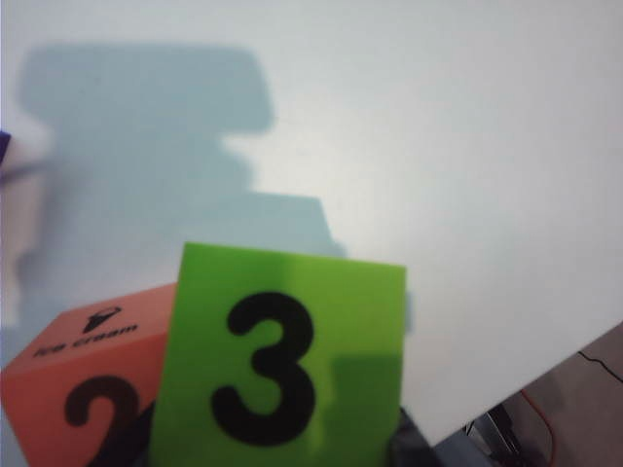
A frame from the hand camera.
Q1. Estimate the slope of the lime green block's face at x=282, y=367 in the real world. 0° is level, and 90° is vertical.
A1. 29 deg

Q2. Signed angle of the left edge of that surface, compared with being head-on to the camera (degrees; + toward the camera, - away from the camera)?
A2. 1

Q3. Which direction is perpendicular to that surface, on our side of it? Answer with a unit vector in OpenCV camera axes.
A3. [0.07, -0.30, -0.95]

